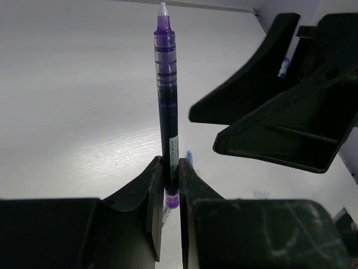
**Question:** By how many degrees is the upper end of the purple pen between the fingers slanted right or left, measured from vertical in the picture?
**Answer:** left by 3°

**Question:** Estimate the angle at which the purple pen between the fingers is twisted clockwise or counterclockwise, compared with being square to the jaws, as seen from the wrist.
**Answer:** 0°

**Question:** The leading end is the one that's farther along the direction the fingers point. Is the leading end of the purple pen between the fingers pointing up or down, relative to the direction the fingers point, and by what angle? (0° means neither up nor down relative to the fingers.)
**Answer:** up by 72°

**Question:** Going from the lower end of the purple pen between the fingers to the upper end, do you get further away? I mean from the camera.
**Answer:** no

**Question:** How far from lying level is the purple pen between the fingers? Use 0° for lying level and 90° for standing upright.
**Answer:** 50°

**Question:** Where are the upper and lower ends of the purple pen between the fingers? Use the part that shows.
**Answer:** (x=163, y=2) and (x=172, y=208)

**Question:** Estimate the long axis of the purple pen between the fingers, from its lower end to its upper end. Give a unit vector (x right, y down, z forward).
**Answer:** [-0.02, -0.85, -0.53]

